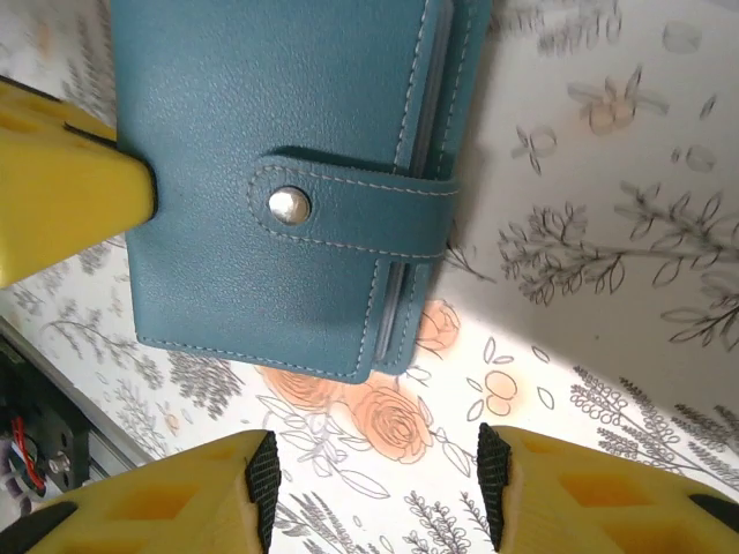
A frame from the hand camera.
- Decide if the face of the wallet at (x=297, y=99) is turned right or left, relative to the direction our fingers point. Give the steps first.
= Normal (right, down, forward): x=-0.17, y=0.38, z=-0.91
Fingers: x=0.00, y=-0.42, z=0.91
Result: left
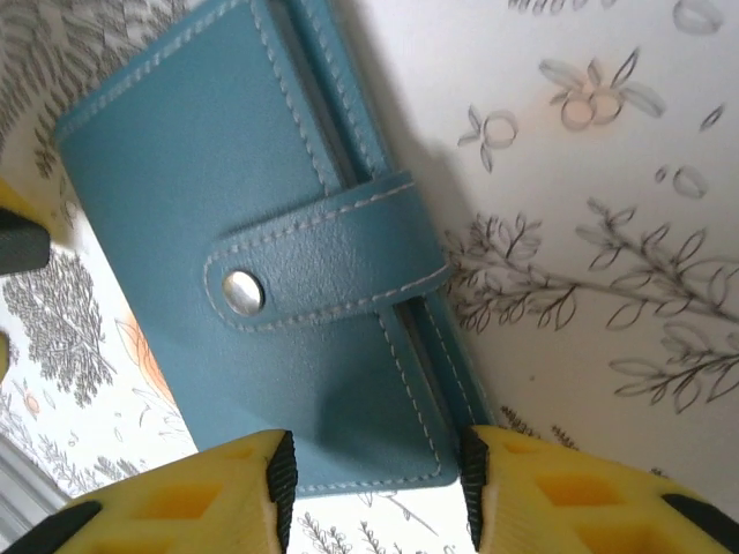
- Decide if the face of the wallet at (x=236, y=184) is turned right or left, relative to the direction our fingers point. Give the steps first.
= Normal (right, down, forward): x=-0.41, y=0.27, z=-0.87
Fingers: x=0.00, y=-0.42, z=0.91
Result: left
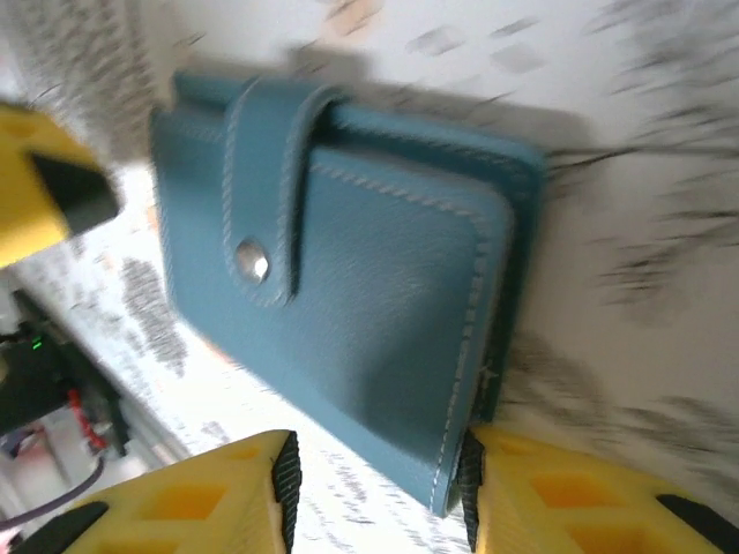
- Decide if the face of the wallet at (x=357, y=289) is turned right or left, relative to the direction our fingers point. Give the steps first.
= Normal (right, down, forward): x=-0.64, y=0.31, z=-0.70
Fingers: x=0.00, y=-0.42, z=0.91
Result: left
